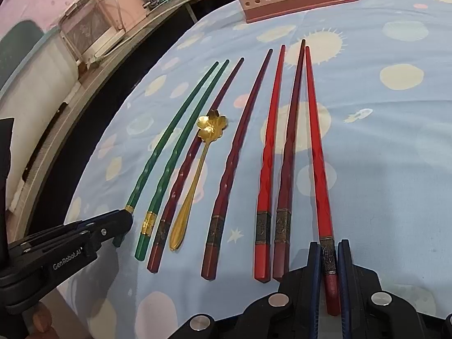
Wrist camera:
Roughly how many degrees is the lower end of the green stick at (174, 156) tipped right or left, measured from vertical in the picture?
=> left by 24 deg
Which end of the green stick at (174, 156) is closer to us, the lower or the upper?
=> lower
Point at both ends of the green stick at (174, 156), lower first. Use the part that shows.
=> (138, 259) and (228, 60)
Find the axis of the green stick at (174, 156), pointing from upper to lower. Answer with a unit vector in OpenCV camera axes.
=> [-0.29, 0.84, -0.46]
